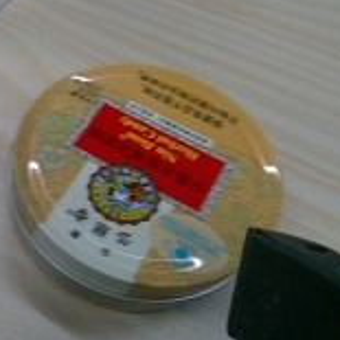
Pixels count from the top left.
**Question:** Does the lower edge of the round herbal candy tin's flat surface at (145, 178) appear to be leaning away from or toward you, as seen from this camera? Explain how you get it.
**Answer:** Normal (right, down, forward): x=0.33, y=-0.52, z=-0.79
Result: toward

